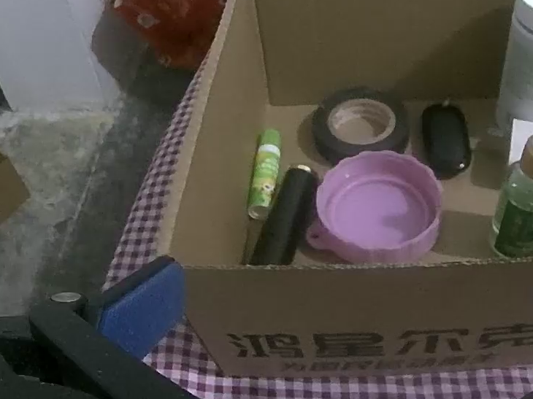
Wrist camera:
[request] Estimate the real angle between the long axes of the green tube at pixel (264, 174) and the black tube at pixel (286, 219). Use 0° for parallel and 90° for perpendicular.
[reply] 11°
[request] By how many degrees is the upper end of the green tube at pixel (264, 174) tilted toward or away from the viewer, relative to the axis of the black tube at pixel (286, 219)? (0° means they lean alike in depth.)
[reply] Away by 7°
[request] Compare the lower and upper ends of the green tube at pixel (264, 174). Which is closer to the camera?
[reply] Lower
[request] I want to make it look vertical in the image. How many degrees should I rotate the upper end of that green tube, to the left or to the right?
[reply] Turn it left by 10°
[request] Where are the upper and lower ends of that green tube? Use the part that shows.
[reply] (273, 129) and (256, 220)
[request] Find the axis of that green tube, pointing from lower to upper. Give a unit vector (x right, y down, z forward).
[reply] (0.13, -0.77, 0.62)
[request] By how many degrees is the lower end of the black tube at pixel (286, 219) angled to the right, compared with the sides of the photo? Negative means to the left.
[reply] -18
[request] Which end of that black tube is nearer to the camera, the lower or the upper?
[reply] Lower
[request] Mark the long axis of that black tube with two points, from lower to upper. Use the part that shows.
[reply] (269, 272) and (304, 165)
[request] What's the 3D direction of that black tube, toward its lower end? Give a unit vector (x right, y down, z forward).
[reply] (-0.29, 0.80, -0.52)
